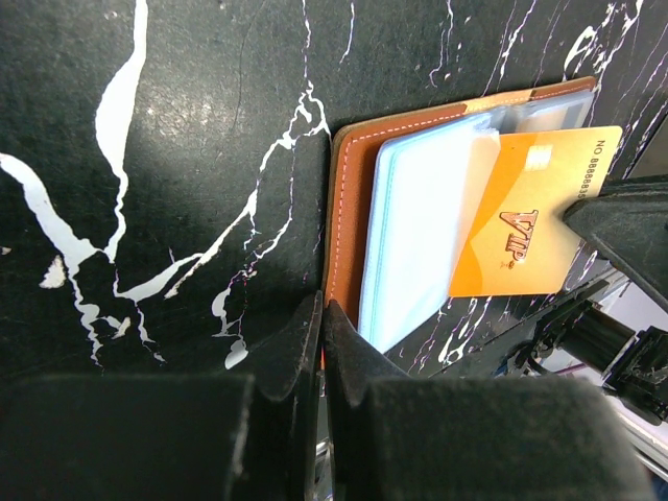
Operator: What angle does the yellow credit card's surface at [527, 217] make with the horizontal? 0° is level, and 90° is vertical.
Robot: 46 deg
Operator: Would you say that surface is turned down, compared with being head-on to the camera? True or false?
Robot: True
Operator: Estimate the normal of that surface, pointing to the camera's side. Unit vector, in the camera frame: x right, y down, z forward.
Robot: x=-0.12, y=0.59, z=-0.80
